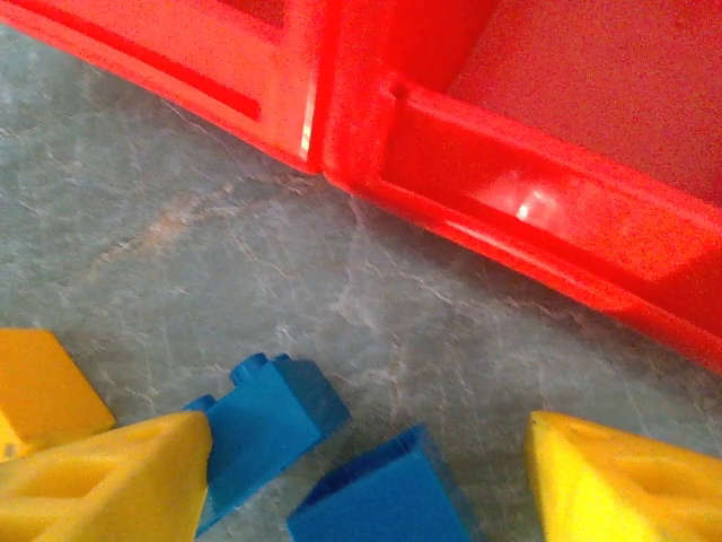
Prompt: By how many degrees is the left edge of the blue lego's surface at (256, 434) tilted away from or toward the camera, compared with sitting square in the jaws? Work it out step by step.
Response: Normal (right, down, forward): [-0.20, -0.17, -0.96]
Line between the fingertips: [1.00, 0.00, -0.01]
Result: away by 11°

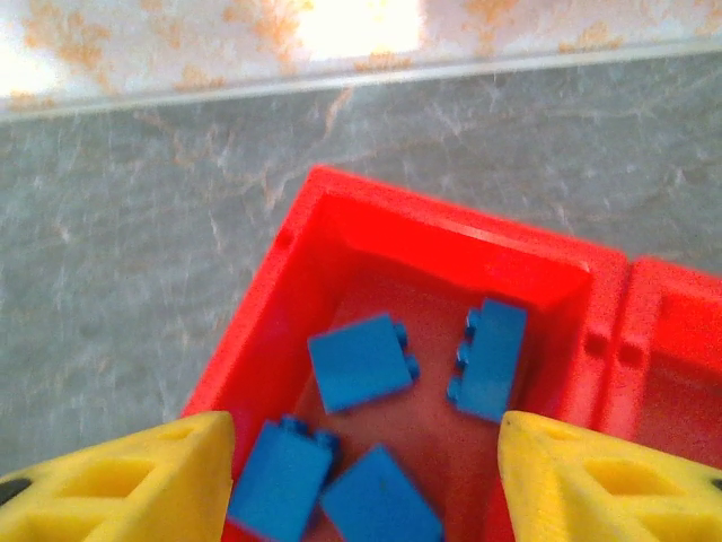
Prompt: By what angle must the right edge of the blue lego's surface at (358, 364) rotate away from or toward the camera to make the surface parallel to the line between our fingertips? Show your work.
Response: Normal (right, down, forward): [-0.11, -0.38, -0.92]
Line between the fingertips: [1.00, 0.00, -0.01]
Result: turn it away from the camera by 6°

